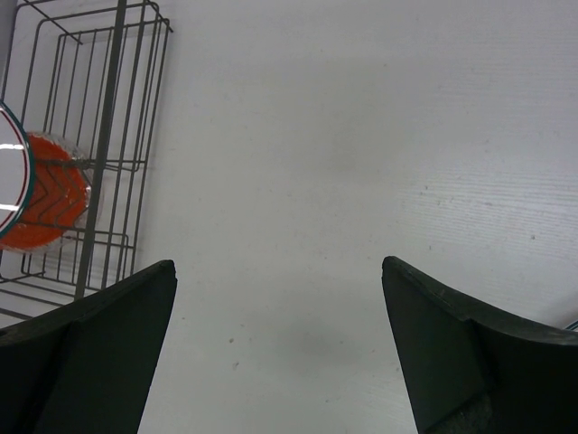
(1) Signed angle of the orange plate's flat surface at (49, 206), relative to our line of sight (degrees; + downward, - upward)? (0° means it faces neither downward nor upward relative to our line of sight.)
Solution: 4
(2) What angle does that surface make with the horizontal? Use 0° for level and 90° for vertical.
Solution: 55 degrees
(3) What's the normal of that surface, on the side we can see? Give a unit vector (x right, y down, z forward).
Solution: [0.55, 0.10, -0.83]
